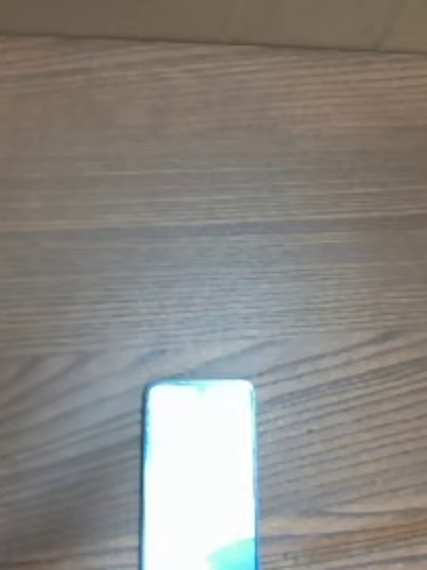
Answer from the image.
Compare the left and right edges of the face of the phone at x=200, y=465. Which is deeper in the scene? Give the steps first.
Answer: Normal (right, down, forward): (0.17, -0.22, -0.96)
Result: The right edge
